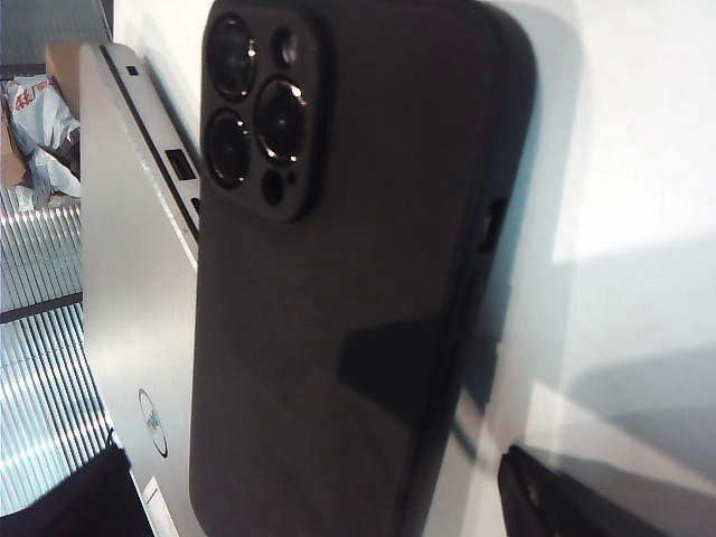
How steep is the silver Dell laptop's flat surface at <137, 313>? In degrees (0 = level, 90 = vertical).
2°
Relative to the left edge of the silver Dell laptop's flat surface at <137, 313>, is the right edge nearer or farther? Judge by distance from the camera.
Nearer
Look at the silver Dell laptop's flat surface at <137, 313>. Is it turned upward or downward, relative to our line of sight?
Down
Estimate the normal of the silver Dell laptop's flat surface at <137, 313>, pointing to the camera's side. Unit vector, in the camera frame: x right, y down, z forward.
(-0.77, 0.27, -0.58)
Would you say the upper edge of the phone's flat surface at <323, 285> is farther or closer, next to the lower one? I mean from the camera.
Closer
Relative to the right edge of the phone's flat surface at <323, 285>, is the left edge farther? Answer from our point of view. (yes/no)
Yes
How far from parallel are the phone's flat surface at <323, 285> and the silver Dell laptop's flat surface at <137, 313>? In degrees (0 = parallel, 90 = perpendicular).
10°
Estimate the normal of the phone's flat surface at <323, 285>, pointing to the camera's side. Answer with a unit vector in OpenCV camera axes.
(-0.67, 0.20, -0.71)
